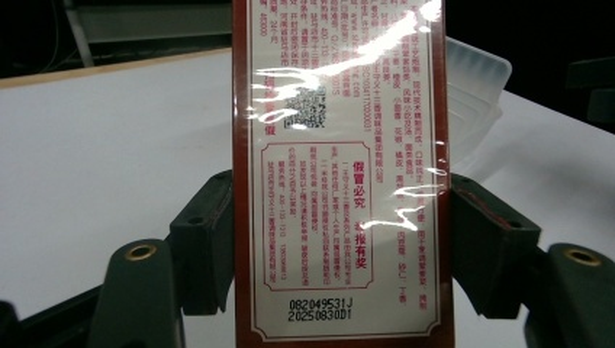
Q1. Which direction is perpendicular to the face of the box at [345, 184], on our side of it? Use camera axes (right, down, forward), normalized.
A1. (0.02, 0.01, -1.00)

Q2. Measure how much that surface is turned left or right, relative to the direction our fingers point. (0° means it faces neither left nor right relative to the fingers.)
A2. 1 degree right

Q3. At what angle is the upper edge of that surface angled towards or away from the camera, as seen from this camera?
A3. 3 degrees towards

